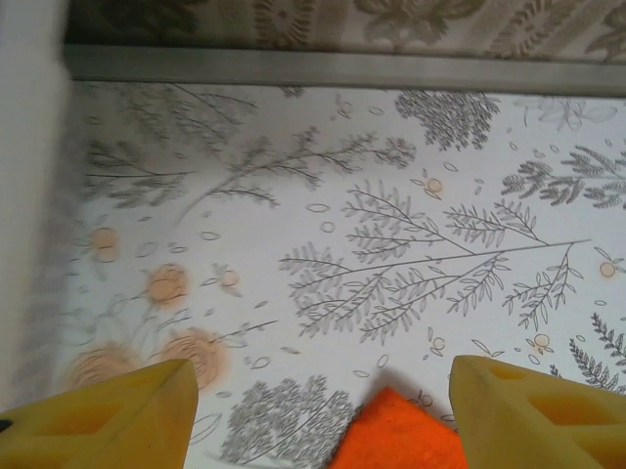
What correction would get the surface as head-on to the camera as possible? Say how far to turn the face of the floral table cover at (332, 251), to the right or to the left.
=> turn it left by 8°
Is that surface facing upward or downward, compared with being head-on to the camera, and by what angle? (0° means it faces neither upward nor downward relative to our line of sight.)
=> up by 6°
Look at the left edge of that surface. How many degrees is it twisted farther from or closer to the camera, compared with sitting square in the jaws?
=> closer by 6°
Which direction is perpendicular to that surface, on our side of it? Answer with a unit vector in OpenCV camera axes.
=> (0.09, -0.15, -0.99)
